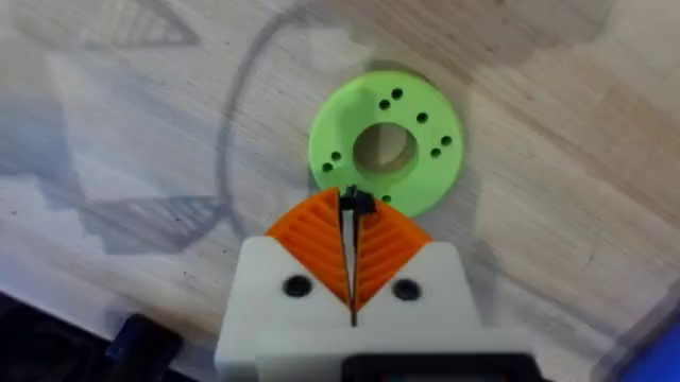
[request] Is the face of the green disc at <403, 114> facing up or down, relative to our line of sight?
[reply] Down
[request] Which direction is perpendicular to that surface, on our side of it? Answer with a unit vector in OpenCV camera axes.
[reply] x=-0.07, y=0.42, z=-0.90
